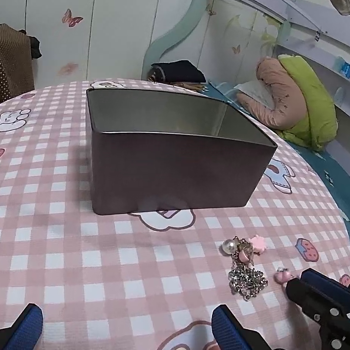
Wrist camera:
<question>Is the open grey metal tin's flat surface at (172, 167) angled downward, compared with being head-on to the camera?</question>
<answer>Yes.</answer>
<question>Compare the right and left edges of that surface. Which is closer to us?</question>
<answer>Left.</answer>
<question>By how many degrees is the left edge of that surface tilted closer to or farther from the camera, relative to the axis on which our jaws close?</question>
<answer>11 deg closer.</answer>
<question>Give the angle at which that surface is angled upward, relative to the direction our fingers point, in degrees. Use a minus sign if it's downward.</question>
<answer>-40</answer>
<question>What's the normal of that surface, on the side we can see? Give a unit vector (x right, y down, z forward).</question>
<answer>x=0.32, y=0.61, z=-0.72</answer>
